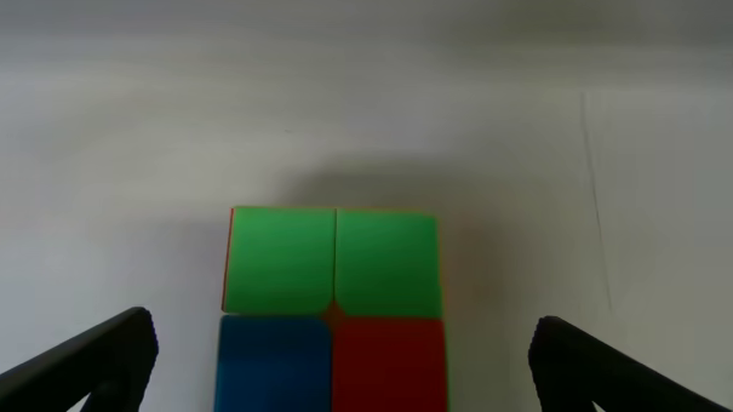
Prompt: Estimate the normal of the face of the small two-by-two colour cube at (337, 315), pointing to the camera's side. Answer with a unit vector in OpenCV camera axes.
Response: [0.10, -0.26, -0.96]

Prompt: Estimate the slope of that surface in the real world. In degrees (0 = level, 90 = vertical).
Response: 2°.

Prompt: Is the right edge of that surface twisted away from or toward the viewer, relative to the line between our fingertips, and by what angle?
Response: Away by 2°.

